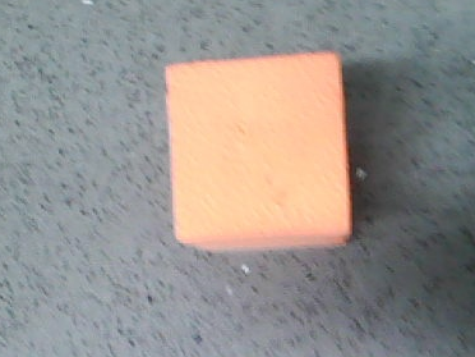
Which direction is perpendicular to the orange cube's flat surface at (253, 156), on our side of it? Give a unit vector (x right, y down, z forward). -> x=-0.14, y=-0.18, z=-0.97
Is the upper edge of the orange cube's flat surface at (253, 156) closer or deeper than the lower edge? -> deeper
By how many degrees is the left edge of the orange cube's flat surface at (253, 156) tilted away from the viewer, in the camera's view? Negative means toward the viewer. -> 7
